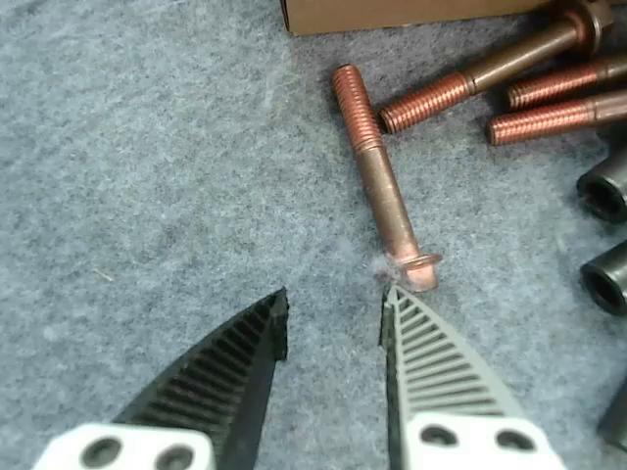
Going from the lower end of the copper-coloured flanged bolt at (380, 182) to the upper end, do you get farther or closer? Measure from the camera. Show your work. Ends: upper (342, 66); lower (418, 293)
Axis, lower to upper (right, down, forward): [-0.27, -0.94, 0.21]
Result: farther
